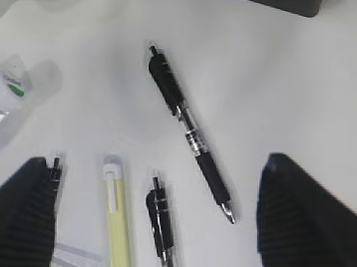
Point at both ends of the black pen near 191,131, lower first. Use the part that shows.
235,222 and 149,47
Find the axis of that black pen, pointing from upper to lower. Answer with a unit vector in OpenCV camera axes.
(0.43, 0.89, -0.13)
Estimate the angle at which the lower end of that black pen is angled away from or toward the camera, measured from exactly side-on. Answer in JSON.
{"direction": "toward", "degrees": 7}
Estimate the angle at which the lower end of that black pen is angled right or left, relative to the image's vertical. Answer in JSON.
{"direction": "right", "degrees": 26}
